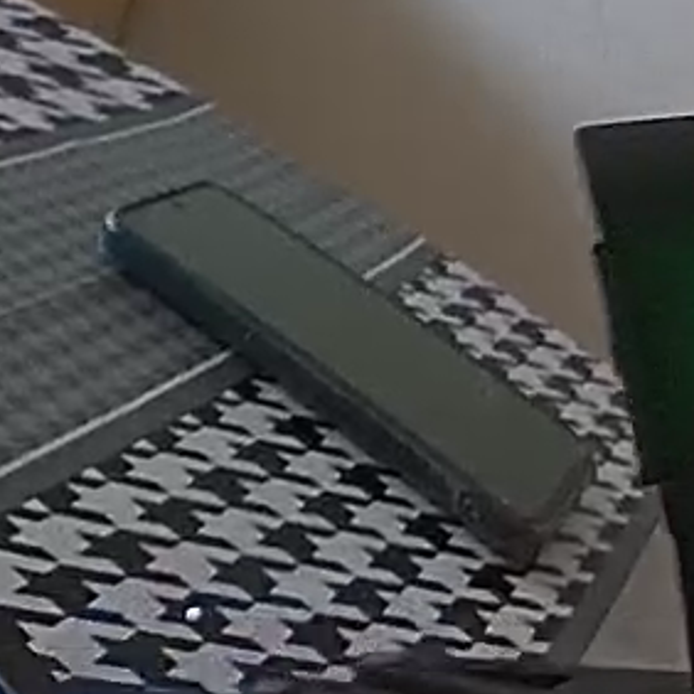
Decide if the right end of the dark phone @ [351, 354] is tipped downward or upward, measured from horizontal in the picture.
down
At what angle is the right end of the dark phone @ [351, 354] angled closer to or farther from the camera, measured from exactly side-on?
closer by 13°
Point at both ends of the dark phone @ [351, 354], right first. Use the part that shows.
[567, 518] and [124, 197]
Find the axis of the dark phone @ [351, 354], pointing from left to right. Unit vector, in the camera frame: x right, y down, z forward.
x=0.82, y=0.53, z=-0.22
